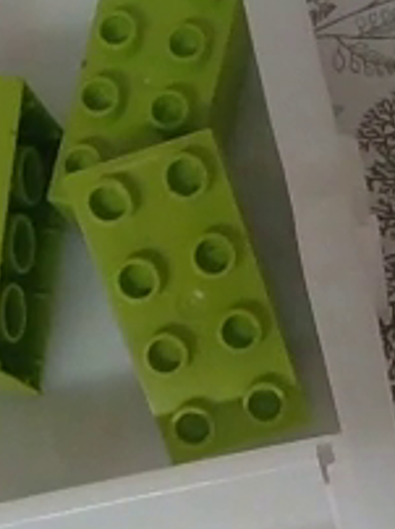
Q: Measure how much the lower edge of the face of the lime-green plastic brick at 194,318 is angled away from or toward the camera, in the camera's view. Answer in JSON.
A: {"direction": "away", "degrees": 6}
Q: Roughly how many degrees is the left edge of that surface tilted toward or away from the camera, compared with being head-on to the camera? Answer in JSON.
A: {"direction": "away", "degrees": 6}
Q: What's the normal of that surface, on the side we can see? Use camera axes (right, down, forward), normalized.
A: (-0.11, 0.06, -0.99)
